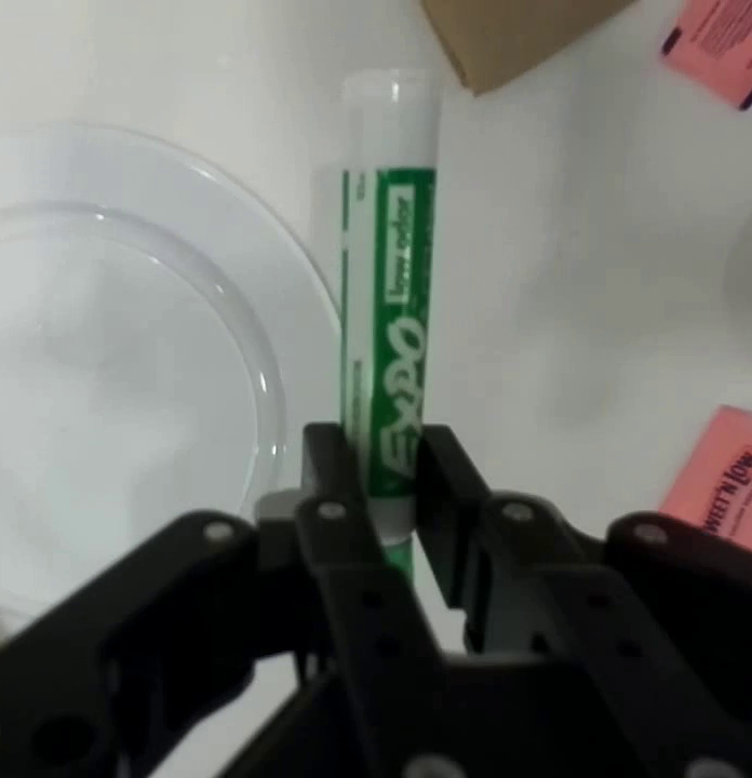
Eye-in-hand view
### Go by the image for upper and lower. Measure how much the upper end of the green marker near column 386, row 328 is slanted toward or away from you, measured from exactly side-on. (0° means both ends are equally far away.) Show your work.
Ends: upper column 390, row 69; lower column 383, row 573
Axis, lower to upper (right, down, forward): [0.01, -0.97, -0.22]
Result: 9° toward

